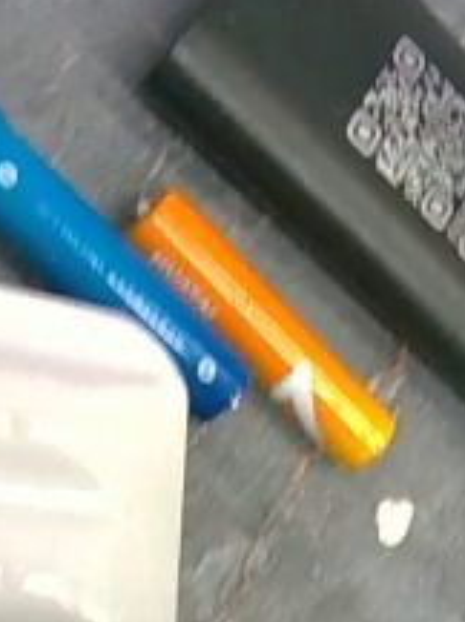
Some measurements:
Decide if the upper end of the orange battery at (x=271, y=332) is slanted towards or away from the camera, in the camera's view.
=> towards
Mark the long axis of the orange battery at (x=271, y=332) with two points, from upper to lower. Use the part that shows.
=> (x=150, y=205) and (x=383, y=451)
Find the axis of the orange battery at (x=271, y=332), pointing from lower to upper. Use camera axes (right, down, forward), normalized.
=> (-0.70, -0.70, -0.14)
